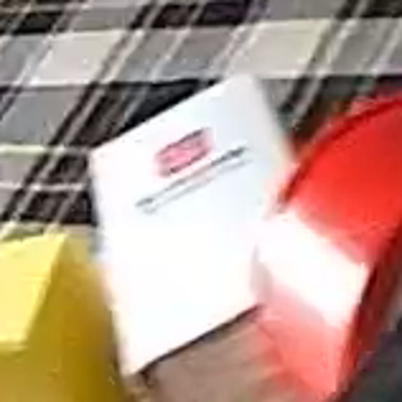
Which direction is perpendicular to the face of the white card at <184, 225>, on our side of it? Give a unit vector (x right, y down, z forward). (-0.47, -0.75, -0.46)
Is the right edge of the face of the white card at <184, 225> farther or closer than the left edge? Closer.
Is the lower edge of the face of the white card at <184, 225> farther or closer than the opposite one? Closer.
